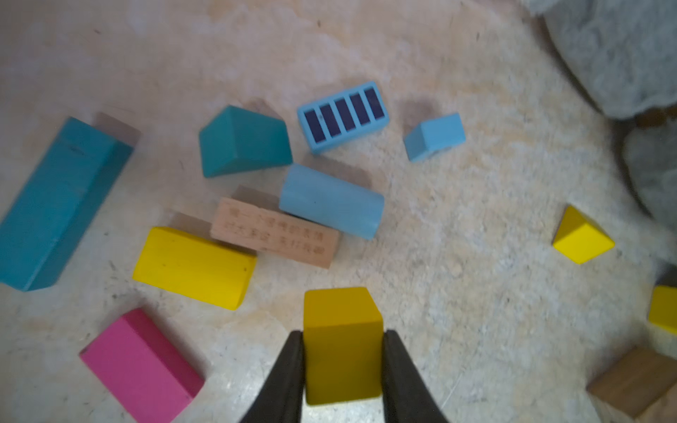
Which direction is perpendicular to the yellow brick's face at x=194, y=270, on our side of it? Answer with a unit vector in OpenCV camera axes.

[0.12, -0.05, -0.99]

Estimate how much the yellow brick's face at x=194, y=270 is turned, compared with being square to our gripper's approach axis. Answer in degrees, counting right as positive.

9

